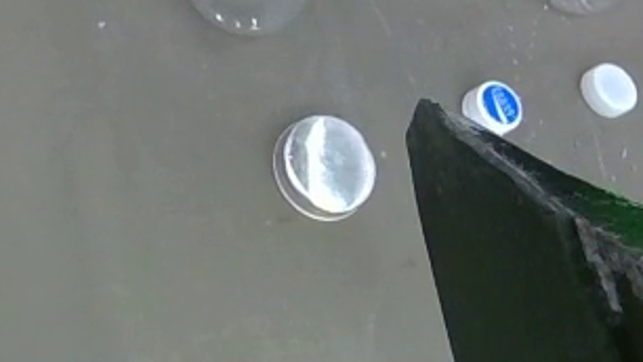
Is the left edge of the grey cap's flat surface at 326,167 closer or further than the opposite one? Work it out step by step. Normal (right, down, forward): (0.42, -0.27, -0.87)
Result: Closer.
